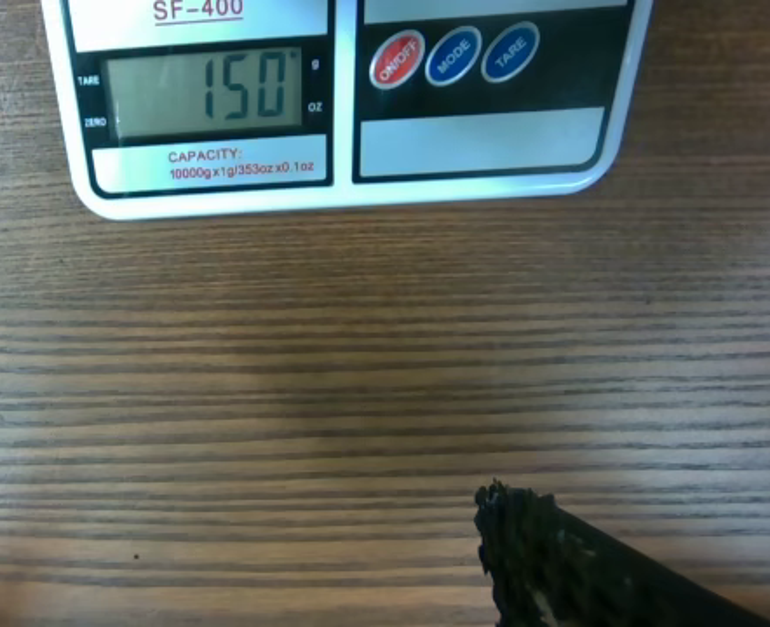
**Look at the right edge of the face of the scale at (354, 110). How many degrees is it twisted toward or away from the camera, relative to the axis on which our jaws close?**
0°

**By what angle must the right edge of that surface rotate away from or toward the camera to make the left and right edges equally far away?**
turn it toward the camera by 11°

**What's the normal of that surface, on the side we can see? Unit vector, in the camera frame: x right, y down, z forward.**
x=0.23, y=0.41, z=-0.88

